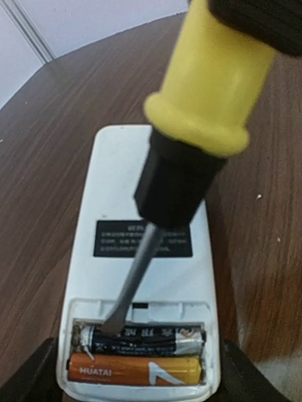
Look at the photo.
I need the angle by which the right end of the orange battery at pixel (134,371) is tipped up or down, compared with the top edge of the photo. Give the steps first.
Ends: right (201,371); left (68,366)
Result: Down by 2 deg

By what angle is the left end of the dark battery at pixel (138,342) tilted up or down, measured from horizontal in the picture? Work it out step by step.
Ends: left (72,340); right (204,339)
Result: Down by 1 deg

